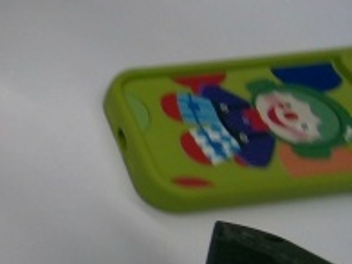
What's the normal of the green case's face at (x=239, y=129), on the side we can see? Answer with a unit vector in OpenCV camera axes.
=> (0.33, -0.67, -0.67)
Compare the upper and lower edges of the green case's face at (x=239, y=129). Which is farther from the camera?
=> Upper
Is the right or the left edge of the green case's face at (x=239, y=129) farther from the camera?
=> Right
